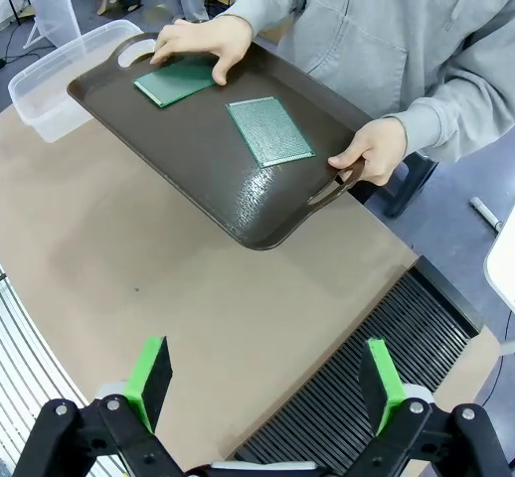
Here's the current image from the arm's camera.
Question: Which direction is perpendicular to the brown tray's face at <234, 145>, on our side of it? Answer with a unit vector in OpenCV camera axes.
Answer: x=0.19, y=-0.43, z=-0.88

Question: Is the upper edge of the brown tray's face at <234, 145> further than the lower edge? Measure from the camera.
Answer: Yep

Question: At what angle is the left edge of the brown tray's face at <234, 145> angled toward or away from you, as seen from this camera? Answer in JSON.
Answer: {"direction": "toward", "degrees": 10}

